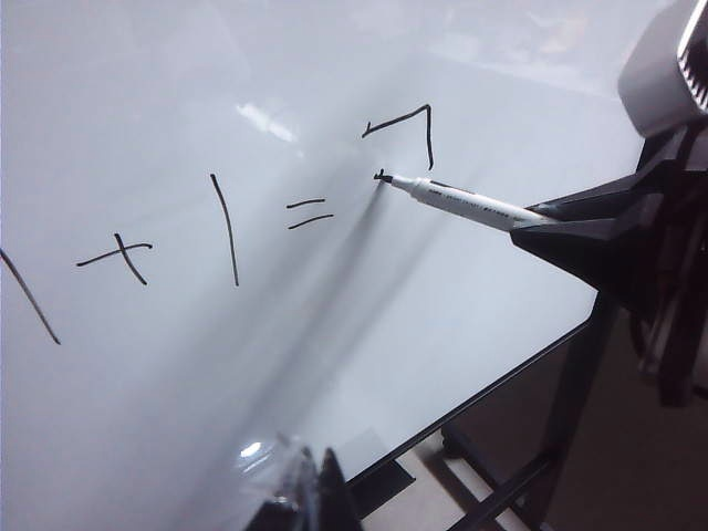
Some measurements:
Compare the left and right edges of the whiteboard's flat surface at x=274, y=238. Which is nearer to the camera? Left
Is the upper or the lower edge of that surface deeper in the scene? Lower
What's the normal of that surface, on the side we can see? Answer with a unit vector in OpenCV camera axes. [0.56, 0.47, -0.68]
